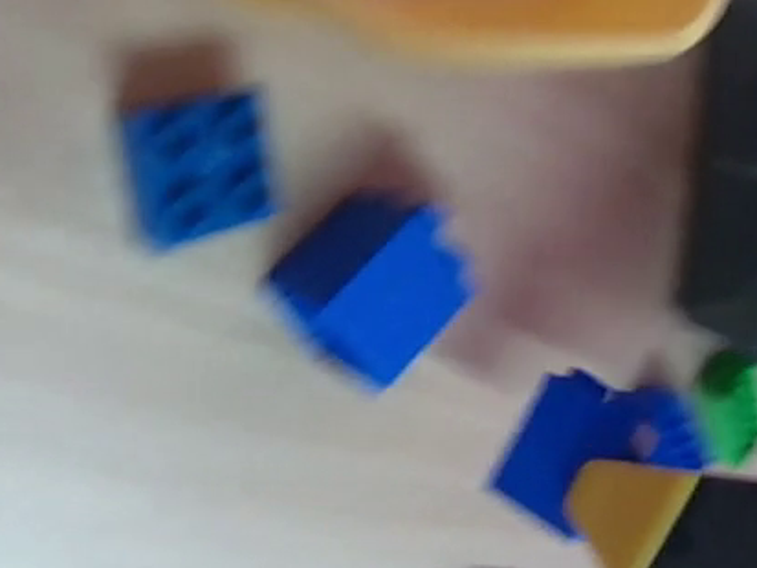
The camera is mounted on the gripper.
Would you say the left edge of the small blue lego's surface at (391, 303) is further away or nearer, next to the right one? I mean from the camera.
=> nearer
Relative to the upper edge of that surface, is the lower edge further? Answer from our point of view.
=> yes
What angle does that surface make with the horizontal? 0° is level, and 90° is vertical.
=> 0°
